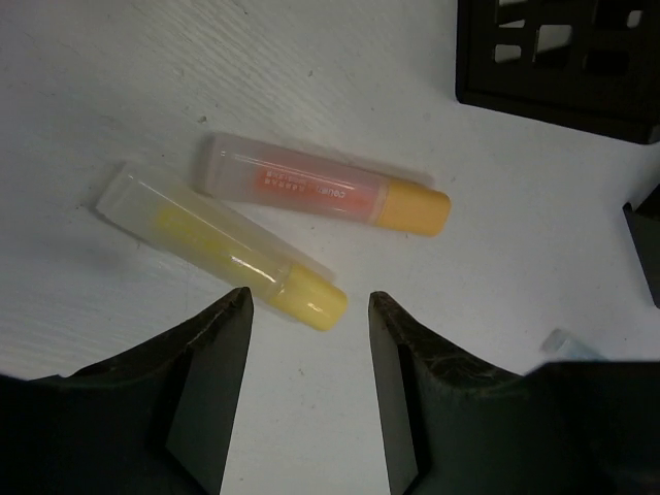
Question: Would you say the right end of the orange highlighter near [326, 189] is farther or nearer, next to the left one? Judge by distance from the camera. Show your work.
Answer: Ends: right [447, 218]; left [202, 160]
Axis, left to right (right, down, forward): [0.88, 0.14, 0.46]
Result: Farther.

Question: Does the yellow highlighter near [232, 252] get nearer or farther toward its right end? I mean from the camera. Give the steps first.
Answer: Ends: right [341, 316]; left [112, 180]
Axis, left to right (right, down, forward): [0.71, 0.50, 0.49]
Result: Farther.

